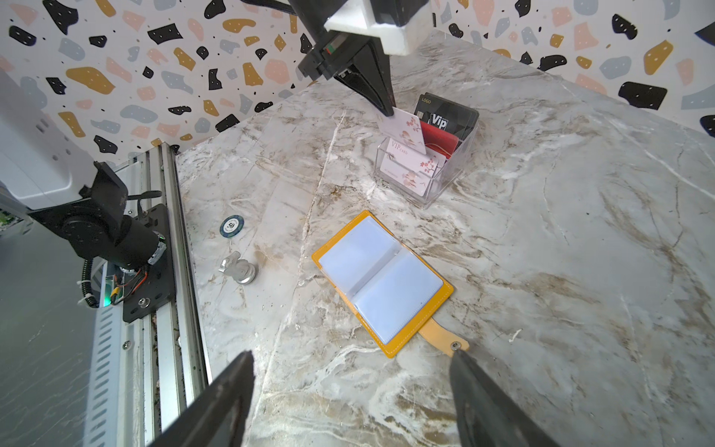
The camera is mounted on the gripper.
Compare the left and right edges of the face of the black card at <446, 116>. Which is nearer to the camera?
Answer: right
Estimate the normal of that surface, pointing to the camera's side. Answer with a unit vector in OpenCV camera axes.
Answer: [-0.68, 0.21, -0.70]
